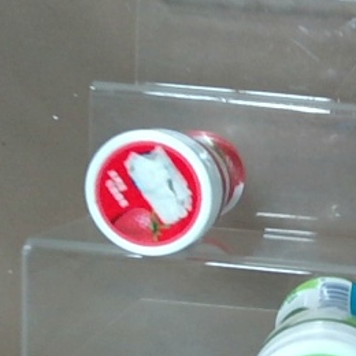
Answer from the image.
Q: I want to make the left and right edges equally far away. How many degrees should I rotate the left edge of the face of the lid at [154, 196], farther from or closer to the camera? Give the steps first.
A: Normal (right, down, forward): (-0.29, 0.11, -0.95)
Result: turn it 19° closer to the camera
